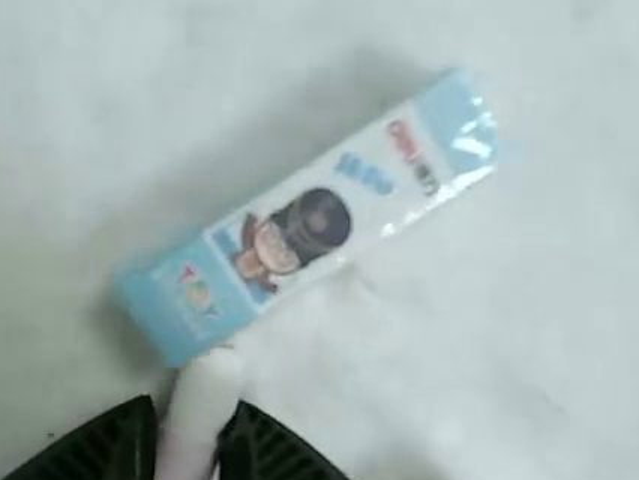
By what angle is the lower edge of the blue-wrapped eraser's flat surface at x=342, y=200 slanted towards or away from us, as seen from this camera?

Away by 7°

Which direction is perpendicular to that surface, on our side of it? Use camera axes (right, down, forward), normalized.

(0.11, 0.17, -0.98)

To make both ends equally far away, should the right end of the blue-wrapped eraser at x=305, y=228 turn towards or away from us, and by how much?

0°

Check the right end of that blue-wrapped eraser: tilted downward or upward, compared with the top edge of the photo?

Up

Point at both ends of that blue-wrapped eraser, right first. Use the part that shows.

x=492, y=114 and x=140, y=329

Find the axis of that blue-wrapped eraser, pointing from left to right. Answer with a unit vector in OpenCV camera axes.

(0.86, -0.52, 0.00)

